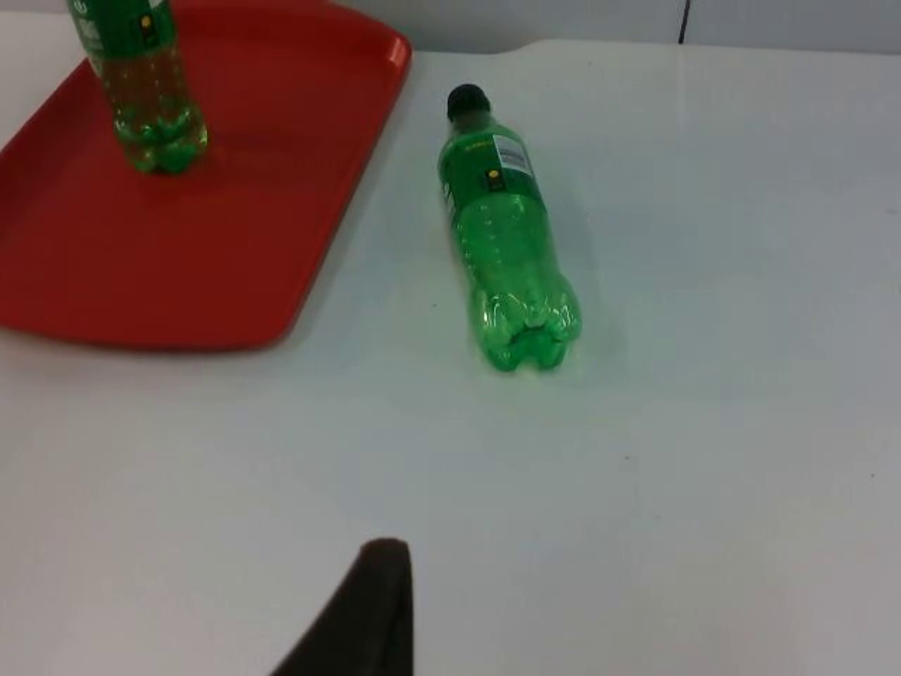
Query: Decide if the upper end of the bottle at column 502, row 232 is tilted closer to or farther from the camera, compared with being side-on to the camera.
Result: Farther from the camera
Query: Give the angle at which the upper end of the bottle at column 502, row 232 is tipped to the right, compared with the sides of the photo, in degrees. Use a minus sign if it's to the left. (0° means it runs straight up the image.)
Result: -14
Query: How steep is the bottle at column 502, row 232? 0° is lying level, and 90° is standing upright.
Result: 7°
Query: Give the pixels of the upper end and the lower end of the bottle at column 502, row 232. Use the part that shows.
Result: column 465, row 84 and column 538, row 371
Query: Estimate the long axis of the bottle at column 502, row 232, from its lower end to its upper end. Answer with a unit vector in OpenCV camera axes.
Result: x=-0.16, y=-0.81, z=0.56
